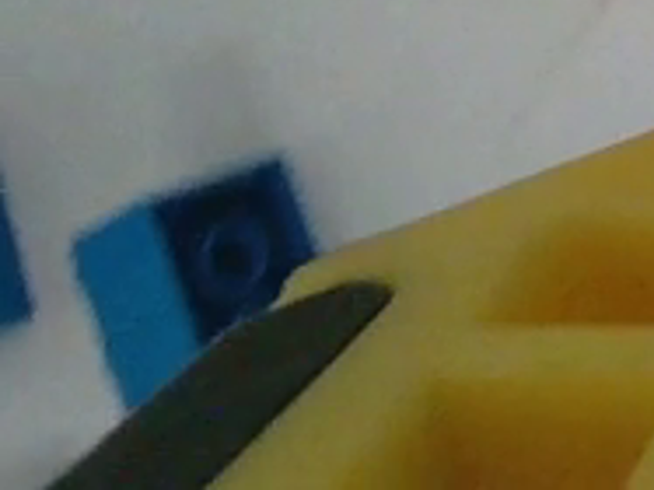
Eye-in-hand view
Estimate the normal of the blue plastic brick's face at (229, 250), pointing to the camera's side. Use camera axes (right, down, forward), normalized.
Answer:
x=0.62, y=-0.32, z=-0.71
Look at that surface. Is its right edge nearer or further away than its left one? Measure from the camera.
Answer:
further away
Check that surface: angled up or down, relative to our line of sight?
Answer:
up
